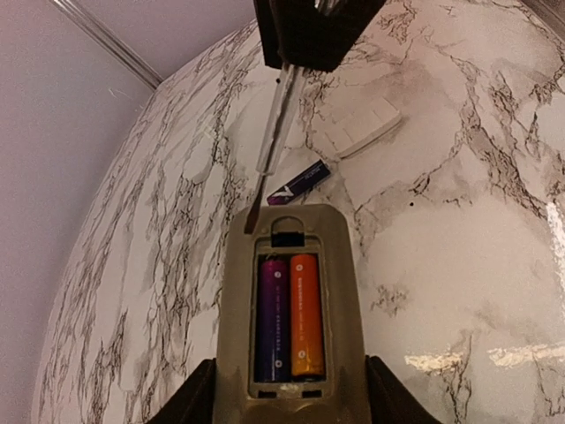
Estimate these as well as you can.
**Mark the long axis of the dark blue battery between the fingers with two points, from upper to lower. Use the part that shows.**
column 274, row 259 and column 272, row 382

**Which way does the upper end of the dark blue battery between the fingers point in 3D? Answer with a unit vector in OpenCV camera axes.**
(0.01, -0.78, 0.63)

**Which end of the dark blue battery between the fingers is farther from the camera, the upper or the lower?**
The upper end.

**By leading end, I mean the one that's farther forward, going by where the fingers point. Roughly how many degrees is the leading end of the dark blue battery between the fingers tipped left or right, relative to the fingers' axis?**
0°.

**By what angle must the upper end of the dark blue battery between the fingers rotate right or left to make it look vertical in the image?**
Turn it left by 1°.

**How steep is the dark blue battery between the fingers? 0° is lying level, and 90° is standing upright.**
3°.

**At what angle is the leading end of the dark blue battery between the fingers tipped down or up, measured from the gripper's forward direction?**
Up by 28°.

